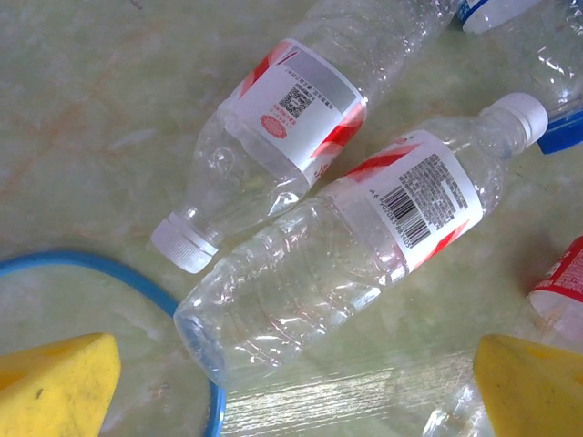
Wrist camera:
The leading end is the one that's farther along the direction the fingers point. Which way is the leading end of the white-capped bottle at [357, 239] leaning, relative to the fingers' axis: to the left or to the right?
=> right
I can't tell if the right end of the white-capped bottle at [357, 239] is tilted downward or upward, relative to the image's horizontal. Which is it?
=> up
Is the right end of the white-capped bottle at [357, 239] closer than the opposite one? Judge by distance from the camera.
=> nope
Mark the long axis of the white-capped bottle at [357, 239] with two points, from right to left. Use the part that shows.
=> [536, 100] and [196, 362]
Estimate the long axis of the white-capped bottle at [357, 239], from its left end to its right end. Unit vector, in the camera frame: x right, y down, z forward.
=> (0.80, -0.60, 0.08)
